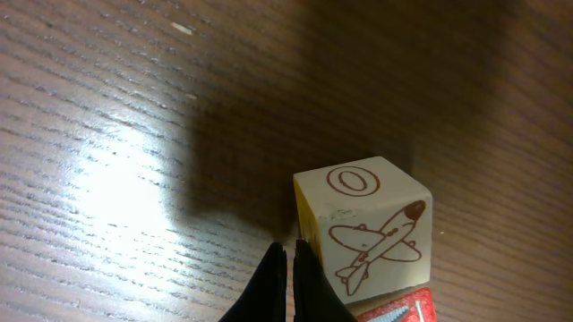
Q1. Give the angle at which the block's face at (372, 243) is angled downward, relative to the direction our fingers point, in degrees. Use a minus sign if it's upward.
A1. -9

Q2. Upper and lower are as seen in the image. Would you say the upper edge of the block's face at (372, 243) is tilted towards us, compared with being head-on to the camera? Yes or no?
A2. yes

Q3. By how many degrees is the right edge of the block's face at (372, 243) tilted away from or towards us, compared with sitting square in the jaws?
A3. 13° away

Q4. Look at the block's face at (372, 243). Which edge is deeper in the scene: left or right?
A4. right

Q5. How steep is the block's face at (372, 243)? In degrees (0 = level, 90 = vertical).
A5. 4°

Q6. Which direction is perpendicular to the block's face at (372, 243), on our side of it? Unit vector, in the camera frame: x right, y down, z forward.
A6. (0.22, 0.27, -0.94)

